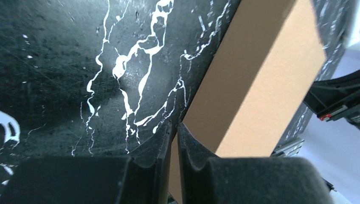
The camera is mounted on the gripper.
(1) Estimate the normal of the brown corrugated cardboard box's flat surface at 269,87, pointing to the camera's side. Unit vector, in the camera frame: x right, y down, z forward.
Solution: [0.60, 0.38, -0.70]
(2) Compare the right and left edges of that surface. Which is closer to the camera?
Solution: left
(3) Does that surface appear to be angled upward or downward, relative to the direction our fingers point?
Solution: up
